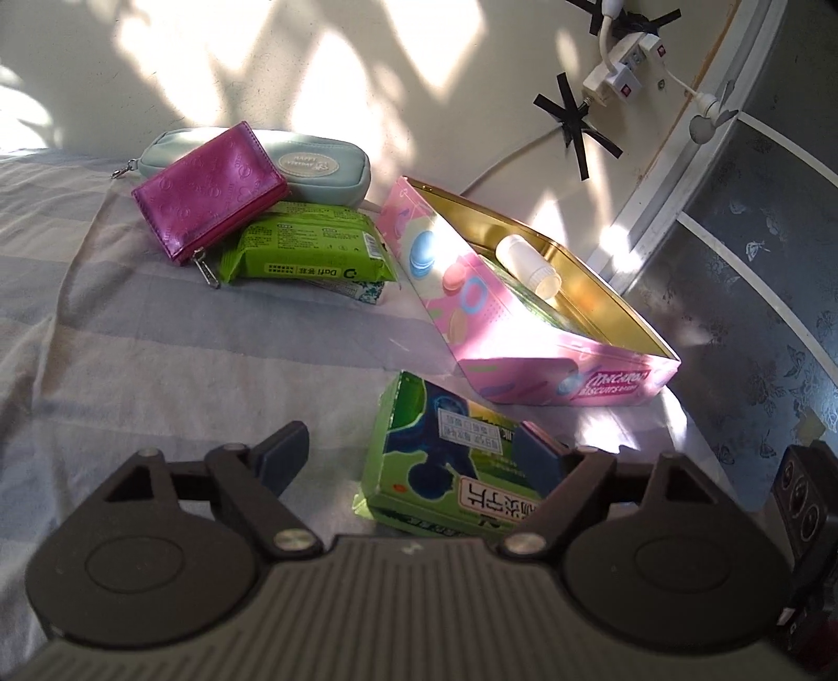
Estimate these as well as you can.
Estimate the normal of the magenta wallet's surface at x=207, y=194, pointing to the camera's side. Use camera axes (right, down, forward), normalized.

(0.42, 0.07, -0.91)

